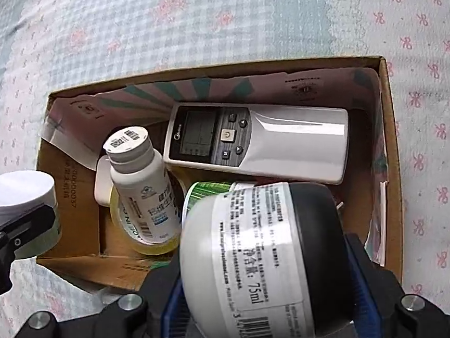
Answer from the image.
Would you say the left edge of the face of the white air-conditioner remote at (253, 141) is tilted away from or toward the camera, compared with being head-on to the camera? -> Away
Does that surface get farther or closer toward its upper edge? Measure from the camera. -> Farther
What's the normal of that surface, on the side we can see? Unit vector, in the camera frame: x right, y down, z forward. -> [-0.40, -0.11, -0.91]
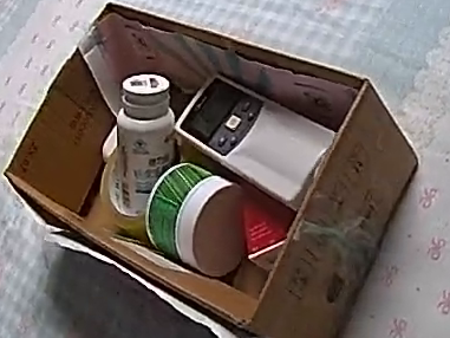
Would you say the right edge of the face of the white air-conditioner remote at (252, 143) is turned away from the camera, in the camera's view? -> No
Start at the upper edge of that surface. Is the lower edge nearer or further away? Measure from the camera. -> Nearer
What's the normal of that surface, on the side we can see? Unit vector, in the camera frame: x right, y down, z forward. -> [-0.57, -0.47, -0.67]
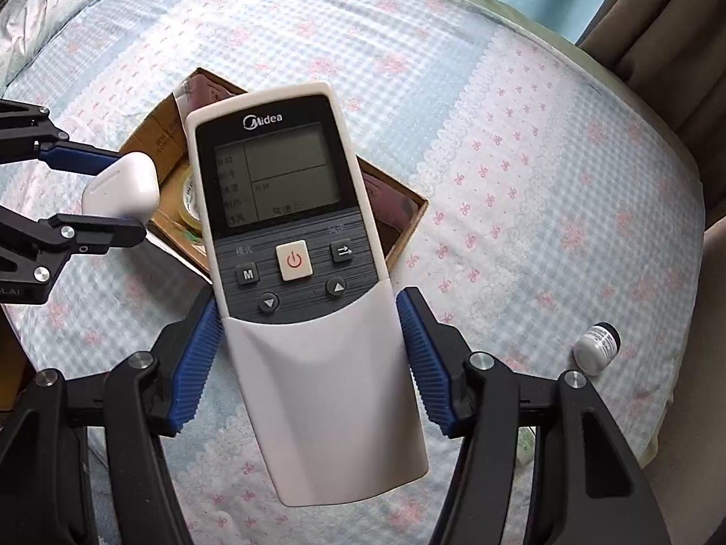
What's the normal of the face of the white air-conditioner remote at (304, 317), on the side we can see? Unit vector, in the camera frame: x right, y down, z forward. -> [0.16, -0.03, -0.99]
